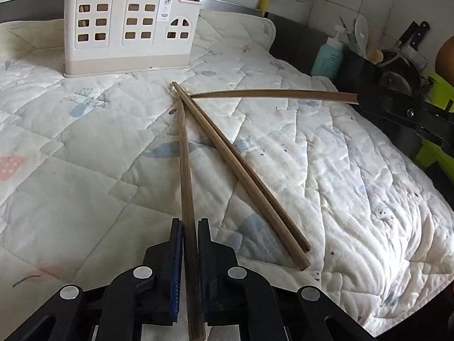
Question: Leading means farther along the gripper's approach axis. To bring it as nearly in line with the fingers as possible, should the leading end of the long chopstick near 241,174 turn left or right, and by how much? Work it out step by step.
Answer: Ends: upper 172,83; lower 306,268
Axis, lower to upper (right, down, forward): [-0.48, -0.69, 0.54]
Fingers: [-0.15, -0.28, 0.95]
Result: Turn it right by 26 deg.

